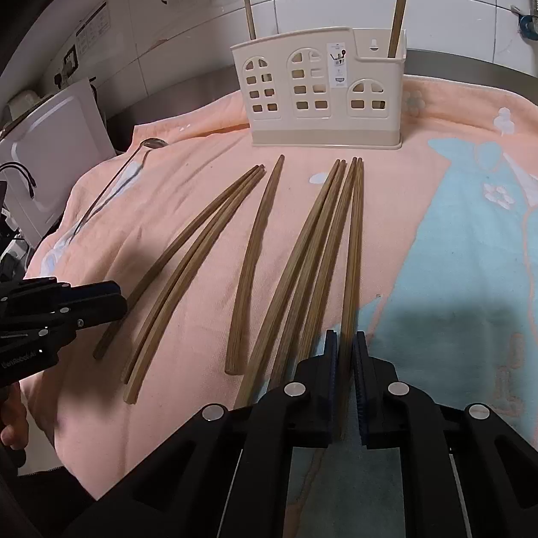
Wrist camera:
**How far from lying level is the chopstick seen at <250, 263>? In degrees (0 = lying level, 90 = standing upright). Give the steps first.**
Ends: upper <282, 155>; lower <230, 374>
Axis, lower to upper (right, down, forward): (0.13, -0.77, 0.63)
Up: (-0.26, -0.64, -0.72)
Result: 0°

